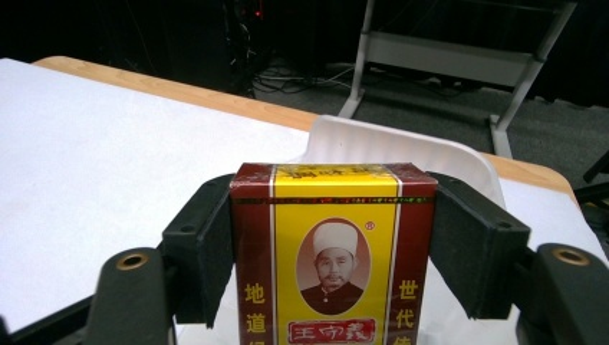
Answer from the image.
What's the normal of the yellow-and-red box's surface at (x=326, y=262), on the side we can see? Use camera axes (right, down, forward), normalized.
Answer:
[0.04, 0.23, -0.97]
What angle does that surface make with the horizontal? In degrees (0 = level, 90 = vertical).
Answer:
61 degrees
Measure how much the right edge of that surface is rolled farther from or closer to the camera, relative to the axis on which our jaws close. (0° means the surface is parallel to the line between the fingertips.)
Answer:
farther by 2 degrees
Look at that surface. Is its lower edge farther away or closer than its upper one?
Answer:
farther away
